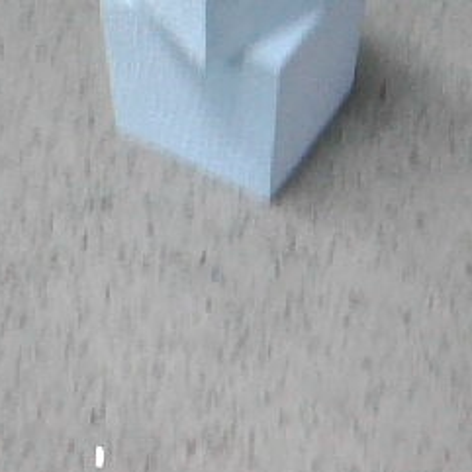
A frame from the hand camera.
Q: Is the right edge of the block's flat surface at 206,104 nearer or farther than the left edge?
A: Nearer
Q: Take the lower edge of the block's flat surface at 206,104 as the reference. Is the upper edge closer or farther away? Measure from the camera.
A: Closer
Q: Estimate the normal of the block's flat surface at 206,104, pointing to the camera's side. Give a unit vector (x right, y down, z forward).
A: (-0.52, 0.64, -0.56)
